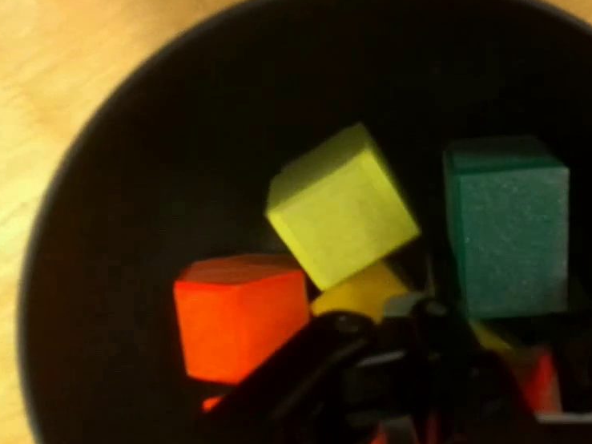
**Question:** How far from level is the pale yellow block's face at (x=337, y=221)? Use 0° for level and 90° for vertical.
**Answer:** 10 deg

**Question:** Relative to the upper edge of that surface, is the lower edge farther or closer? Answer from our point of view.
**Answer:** Farther

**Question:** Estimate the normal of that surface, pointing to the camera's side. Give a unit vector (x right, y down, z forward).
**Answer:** [-0.10, 0.32, -0.94]

